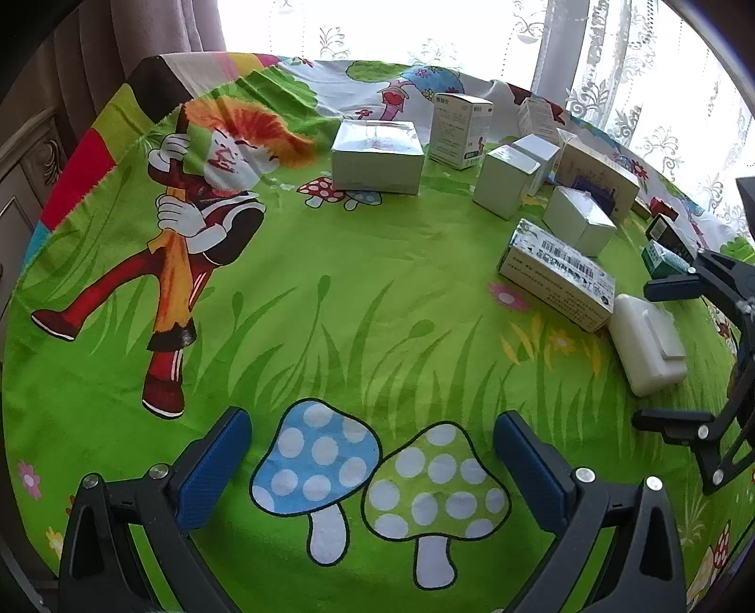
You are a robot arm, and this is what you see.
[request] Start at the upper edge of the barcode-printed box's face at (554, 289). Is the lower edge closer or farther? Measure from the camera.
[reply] farther
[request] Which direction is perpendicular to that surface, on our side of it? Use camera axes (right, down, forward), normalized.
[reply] (-0.58, 0.68, -0.46)
